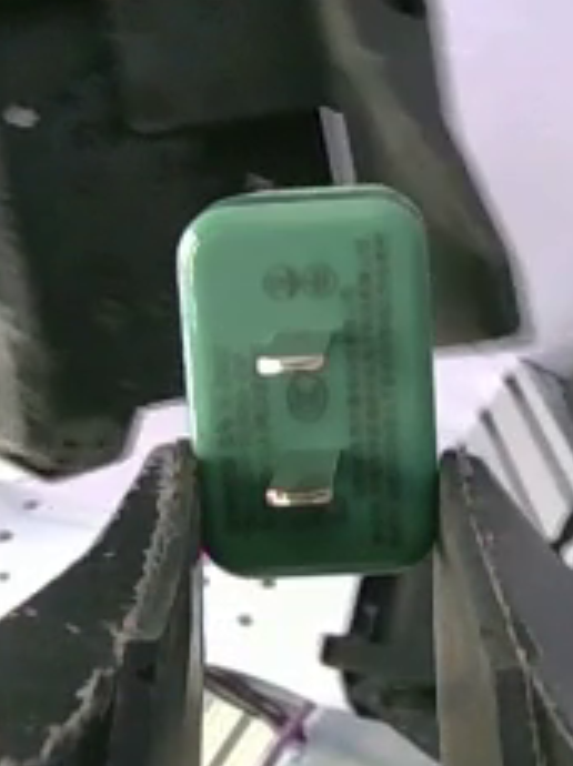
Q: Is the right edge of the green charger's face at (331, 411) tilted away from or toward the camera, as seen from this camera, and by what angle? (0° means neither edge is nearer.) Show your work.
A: Normal (right, down, forward): x=-0.06, y=0.15, z=-0.99
Result: Toward the camera by 2°
